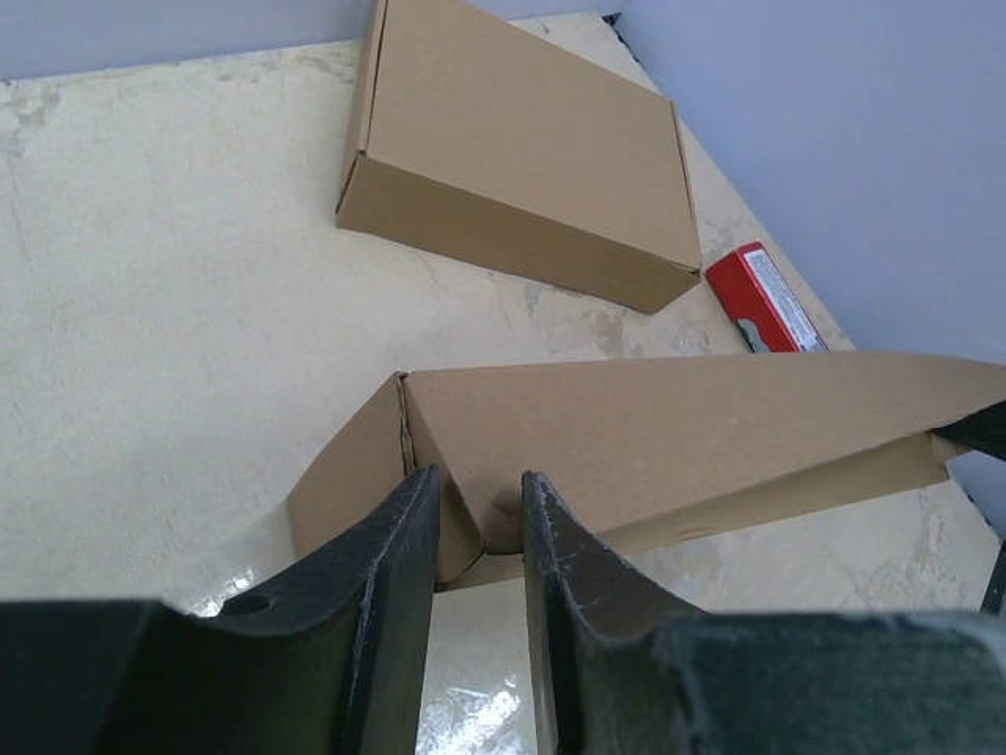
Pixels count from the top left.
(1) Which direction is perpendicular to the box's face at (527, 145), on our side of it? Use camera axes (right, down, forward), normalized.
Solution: (0.43, -0.38, -0.82)
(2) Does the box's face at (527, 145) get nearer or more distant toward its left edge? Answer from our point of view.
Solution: nearer
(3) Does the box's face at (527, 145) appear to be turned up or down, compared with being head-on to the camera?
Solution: up
